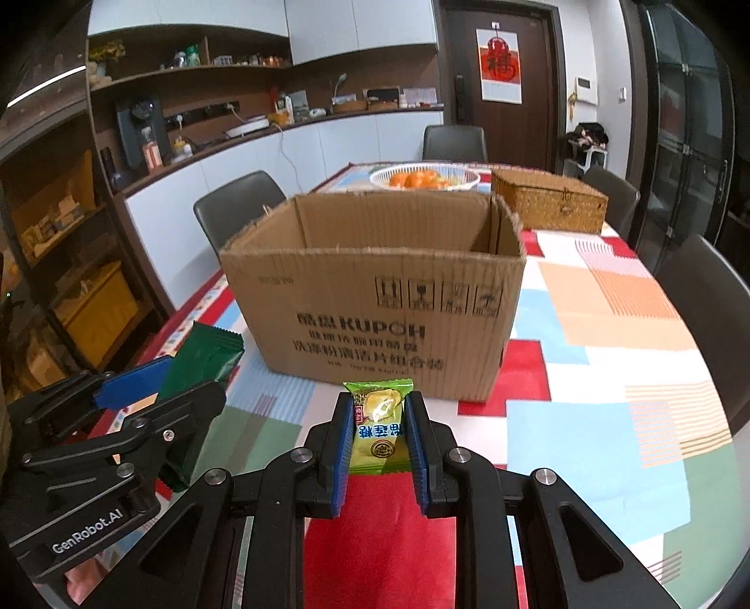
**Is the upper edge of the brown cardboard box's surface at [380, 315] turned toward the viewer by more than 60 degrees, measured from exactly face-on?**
nope

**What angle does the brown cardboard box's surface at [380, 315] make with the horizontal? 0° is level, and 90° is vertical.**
89 degrees

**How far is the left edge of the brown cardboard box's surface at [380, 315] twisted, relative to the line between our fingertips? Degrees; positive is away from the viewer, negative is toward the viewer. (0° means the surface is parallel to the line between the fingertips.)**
14

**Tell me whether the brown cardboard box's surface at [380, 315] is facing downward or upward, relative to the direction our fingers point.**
downward

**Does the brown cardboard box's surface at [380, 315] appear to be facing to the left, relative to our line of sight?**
yep

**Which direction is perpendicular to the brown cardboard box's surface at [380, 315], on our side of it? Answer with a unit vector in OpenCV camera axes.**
x=-0.26, y=0.62, z=-0.74

